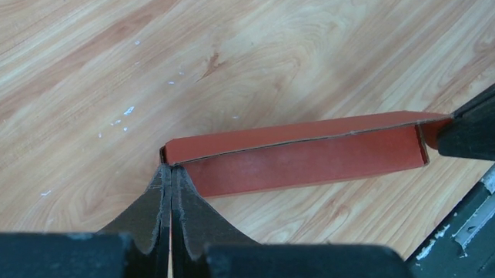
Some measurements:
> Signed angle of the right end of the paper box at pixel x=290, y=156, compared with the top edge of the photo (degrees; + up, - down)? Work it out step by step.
Ends: right x=453, y=135; left x=162, y=173
Result: 7
